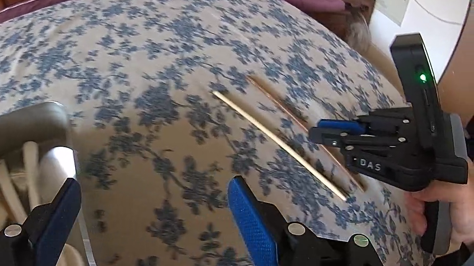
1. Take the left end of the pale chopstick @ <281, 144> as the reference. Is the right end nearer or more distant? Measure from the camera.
nearer
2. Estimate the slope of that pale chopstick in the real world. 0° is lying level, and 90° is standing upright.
0 deg
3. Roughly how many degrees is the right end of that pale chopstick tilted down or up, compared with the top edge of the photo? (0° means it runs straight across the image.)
down by 40 deg
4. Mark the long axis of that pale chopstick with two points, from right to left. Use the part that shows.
<345, 200> and <213, 90>
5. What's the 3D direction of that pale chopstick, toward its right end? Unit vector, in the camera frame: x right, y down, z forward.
x=0.74, y=0.60, z=-0.31
